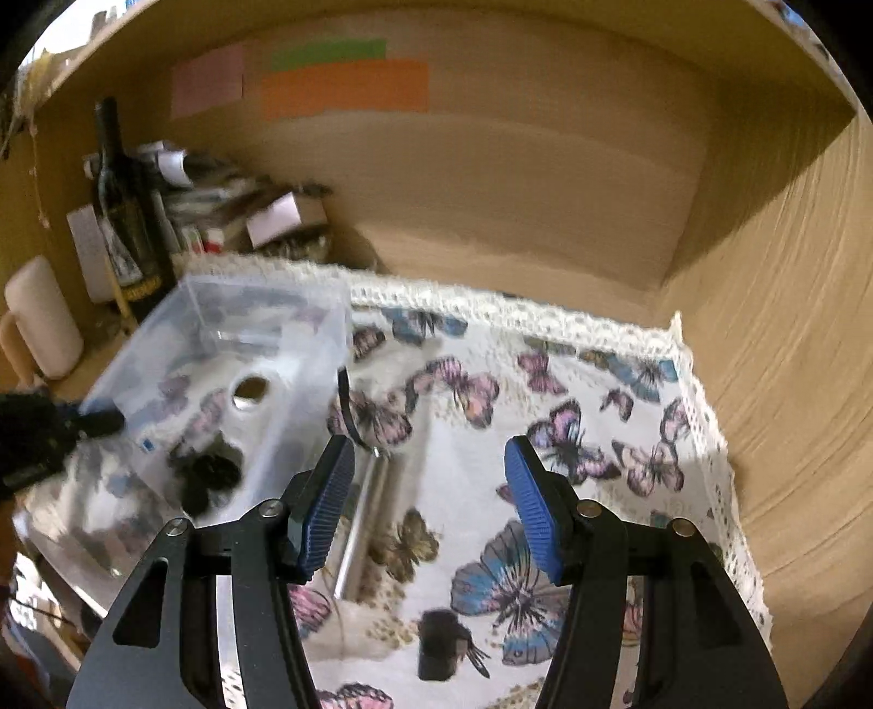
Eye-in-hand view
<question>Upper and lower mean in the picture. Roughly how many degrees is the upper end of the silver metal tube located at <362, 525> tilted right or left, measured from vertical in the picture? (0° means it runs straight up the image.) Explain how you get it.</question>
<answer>Ends: upper <382, 449>; lower <343, 600>
Result: 15° right</answer>
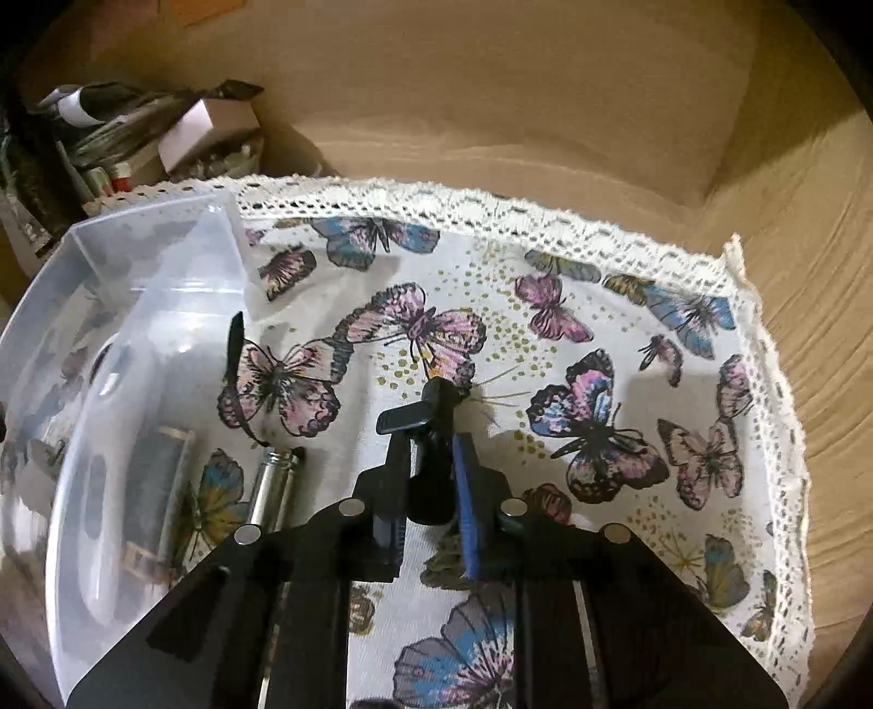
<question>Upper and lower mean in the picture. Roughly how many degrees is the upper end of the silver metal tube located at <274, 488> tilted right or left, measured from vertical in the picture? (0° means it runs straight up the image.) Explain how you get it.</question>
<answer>Ends: upper <285, 444>; lower <265, 532>
Result: 13° right</answer>
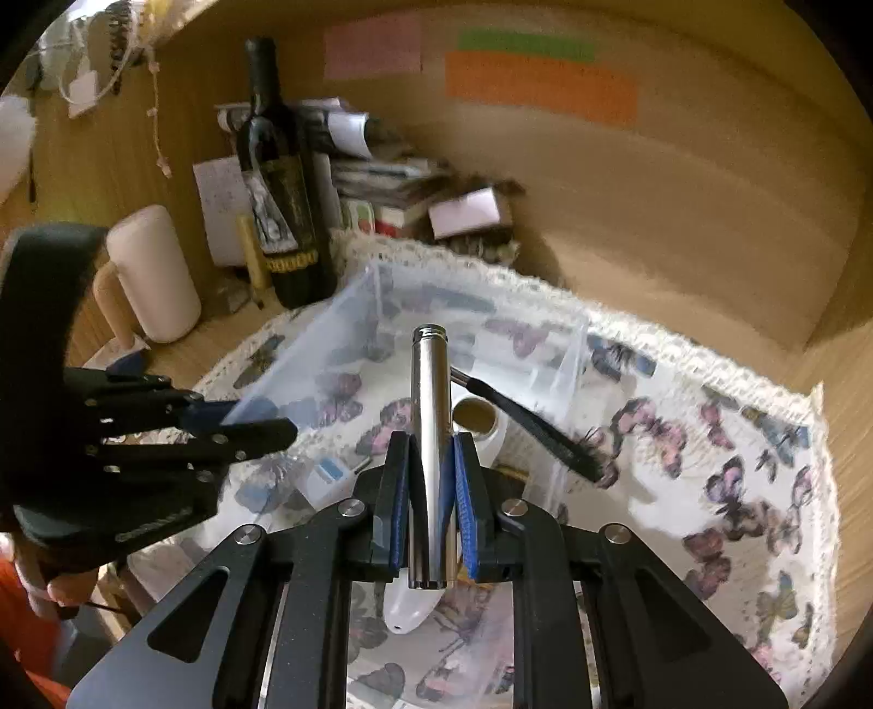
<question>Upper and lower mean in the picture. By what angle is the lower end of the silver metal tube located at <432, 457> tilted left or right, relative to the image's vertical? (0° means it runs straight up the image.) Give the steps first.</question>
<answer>Ends: lower <434, 588>; upper <429, 324>
Result: 1° right</answer>
